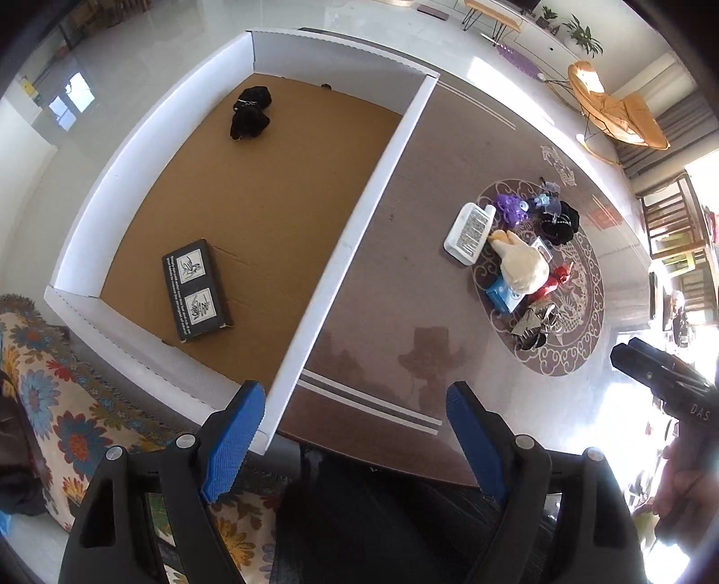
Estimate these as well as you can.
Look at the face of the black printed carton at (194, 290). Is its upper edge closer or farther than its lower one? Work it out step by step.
Normal (right, down, forward): x=0.18, y=-0.18, z=-0.97
Result: farther
